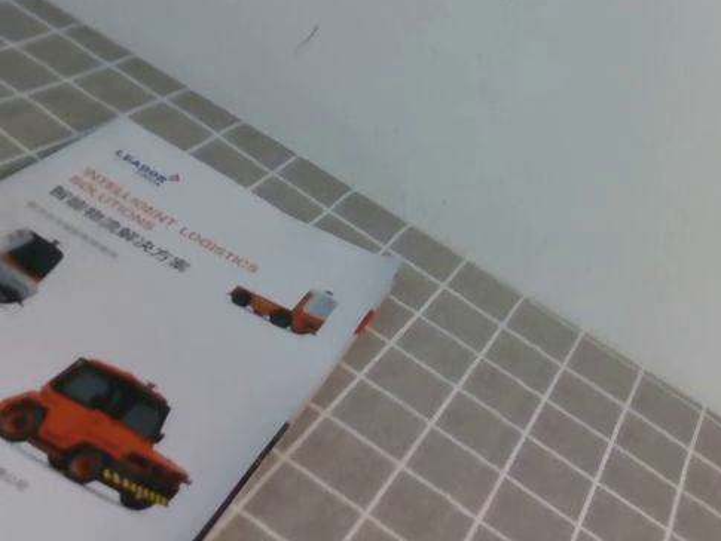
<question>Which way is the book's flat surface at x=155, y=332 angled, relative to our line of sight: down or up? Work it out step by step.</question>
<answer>Normal (right, down, forward): (0.35, -0.73, -0.58)
Result: Up</answer>
